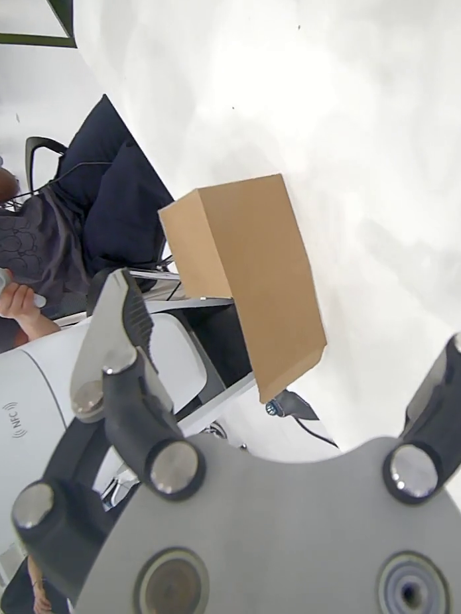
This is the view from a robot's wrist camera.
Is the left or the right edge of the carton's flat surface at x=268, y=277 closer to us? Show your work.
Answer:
Normal (right, down, forward): x=0.52, y=0.09, z=-0.85
Result: left
